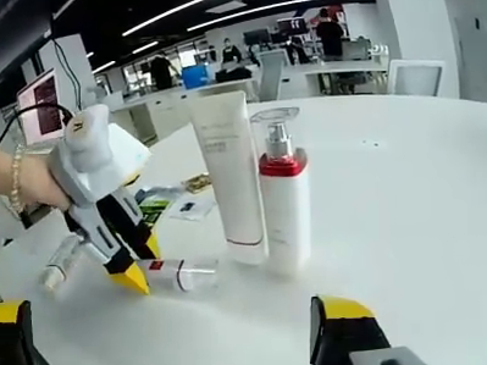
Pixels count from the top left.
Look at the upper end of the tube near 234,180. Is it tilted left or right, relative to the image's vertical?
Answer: left
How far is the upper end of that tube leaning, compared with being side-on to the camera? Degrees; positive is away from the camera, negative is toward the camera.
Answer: -25
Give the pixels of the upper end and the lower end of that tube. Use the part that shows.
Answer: 213,95 and 249,265
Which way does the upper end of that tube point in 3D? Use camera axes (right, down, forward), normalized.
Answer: x=-0.17, y=-0.90, z=-0.39
